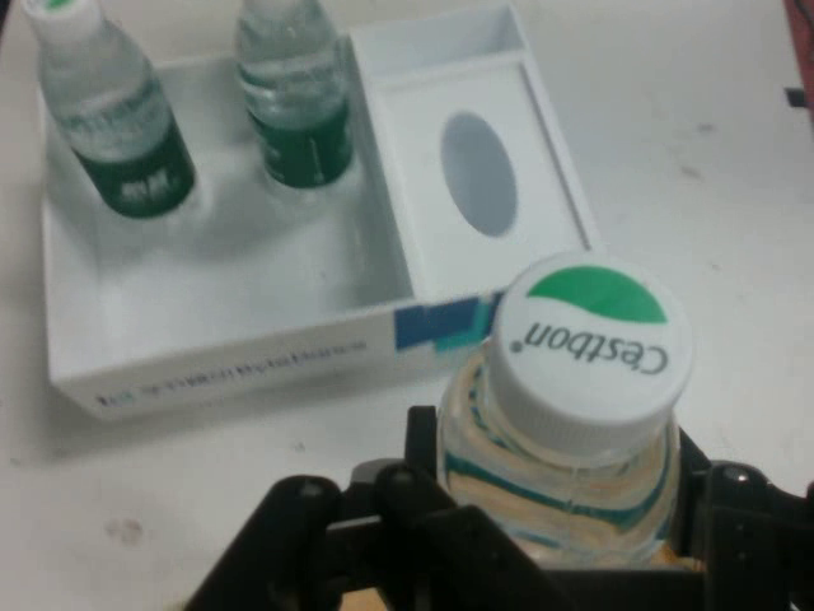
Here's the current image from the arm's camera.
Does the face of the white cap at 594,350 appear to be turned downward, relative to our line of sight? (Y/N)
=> N
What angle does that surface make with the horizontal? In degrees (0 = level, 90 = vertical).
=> 14 deg
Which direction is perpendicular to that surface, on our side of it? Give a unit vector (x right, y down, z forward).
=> [-0.05, -0.62, -0.79]
